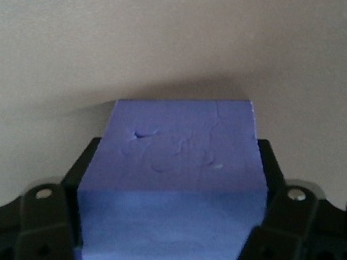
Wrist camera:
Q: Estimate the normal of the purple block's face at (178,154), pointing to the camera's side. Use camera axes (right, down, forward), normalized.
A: (-0.02, -0.83, -0.56)
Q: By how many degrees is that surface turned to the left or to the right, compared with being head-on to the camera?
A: To the left by 2°
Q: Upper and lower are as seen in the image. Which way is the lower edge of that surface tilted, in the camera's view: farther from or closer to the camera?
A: Closer to the camera
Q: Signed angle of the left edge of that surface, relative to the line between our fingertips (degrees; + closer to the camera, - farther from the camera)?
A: 2
